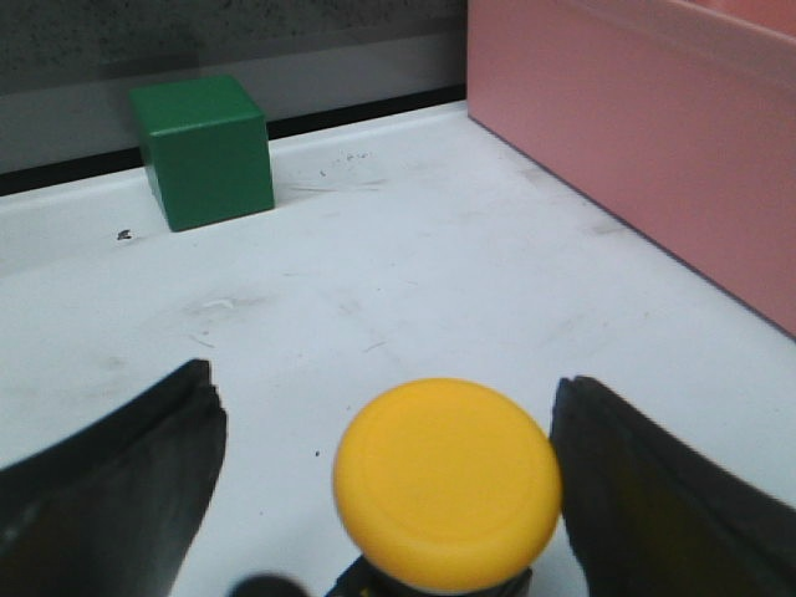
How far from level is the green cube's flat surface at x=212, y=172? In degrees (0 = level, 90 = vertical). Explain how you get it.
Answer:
Normal (right, down, forward): [0.46, 0.60, -0.65]
Up: [0.04, -0.75, -0.66]
Result: 90°.
